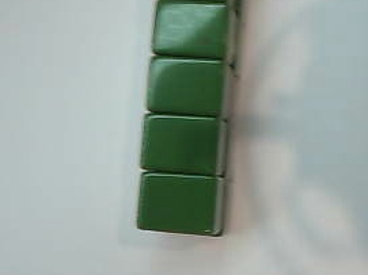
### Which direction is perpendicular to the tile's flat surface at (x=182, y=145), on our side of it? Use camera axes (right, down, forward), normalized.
x=-0.26, y=-0.11, z=-0.96

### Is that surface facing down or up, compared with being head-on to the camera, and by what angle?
5 degrees up

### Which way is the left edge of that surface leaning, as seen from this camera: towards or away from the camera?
away

